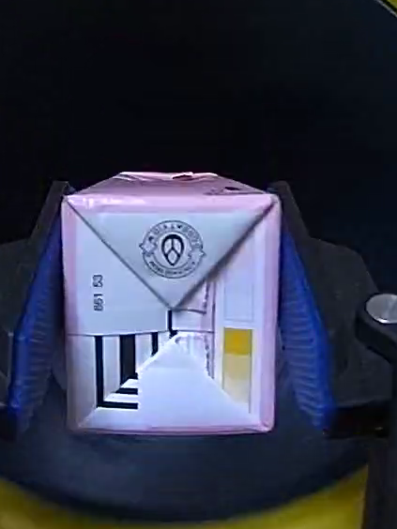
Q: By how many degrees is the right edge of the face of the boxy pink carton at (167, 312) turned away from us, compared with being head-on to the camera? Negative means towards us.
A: 1
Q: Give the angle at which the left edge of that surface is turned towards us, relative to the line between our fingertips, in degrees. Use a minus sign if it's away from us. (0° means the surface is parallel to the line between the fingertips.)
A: 1
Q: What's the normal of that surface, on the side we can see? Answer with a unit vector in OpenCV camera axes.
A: x=0.07, y=0.02, z=-1.00
